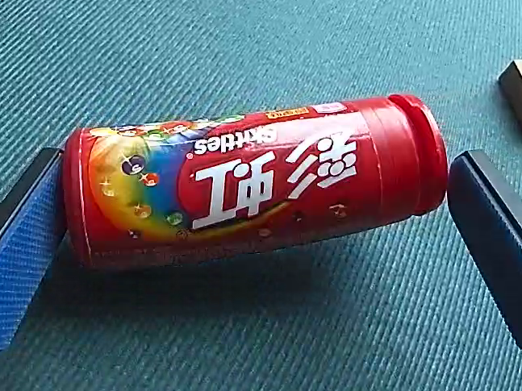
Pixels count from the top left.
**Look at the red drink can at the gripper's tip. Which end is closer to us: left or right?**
Left

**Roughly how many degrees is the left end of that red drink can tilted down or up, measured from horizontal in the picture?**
9° down

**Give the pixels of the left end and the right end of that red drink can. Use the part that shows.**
[64, 205] and [444, 145]

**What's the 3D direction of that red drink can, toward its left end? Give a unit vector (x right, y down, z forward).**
(-0.97, 0.16, -0.17)

